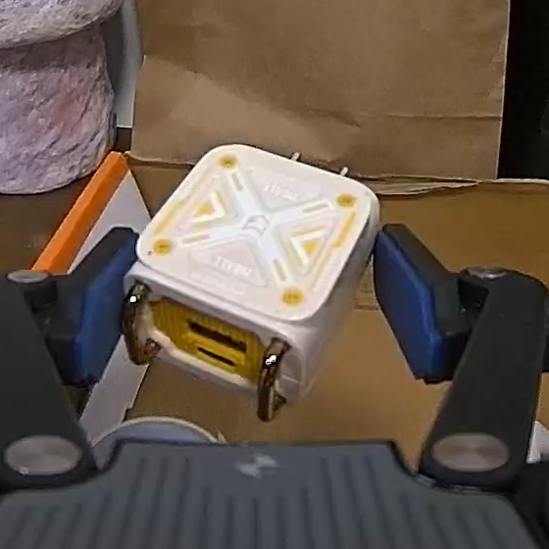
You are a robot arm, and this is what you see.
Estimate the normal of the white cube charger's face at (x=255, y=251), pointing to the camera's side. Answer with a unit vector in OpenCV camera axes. [0.04, -0.61, -0.79]
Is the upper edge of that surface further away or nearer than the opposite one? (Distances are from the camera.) further away
